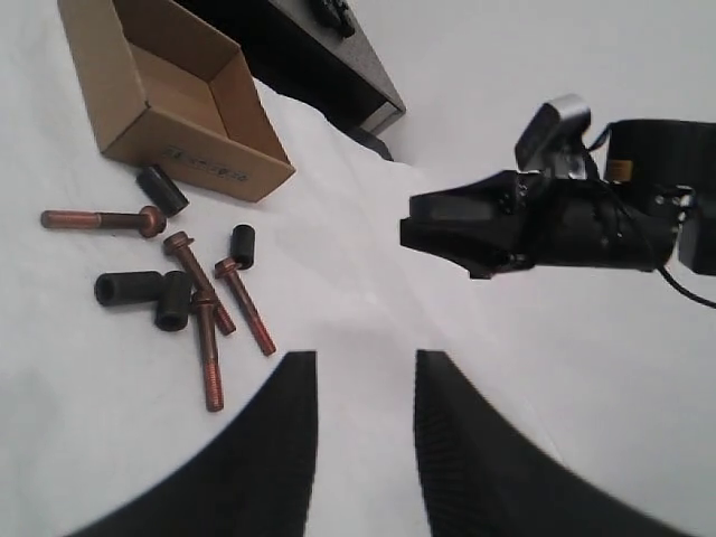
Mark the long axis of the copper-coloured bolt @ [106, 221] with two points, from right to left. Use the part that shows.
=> [166, 222] and [41, 219]
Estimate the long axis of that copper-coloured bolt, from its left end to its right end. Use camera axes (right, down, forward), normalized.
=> x=0.47, y=-0.06, z=0.88
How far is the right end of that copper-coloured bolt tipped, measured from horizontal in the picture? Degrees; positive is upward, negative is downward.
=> -1
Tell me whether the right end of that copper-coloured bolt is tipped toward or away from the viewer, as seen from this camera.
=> away
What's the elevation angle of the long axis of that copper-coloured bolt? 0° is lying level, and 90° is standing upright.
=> 2°
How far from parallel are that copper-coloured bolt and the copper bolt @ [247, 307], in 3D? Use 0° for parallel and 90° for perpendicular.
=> 81°
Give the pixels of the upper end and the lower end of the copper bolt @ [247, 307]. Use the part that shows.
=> [223, 261] and [271, 354]
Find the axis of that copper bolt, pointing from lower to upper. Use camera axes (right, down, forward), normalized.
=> x=-0.47, y=-0.88, z=0.02
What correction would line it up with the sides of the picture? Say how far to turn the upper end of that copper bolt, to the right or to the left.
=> turn it 27° right
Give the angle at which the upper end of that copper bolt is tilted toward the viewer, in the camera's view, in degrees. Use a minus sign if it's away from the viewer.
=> -3
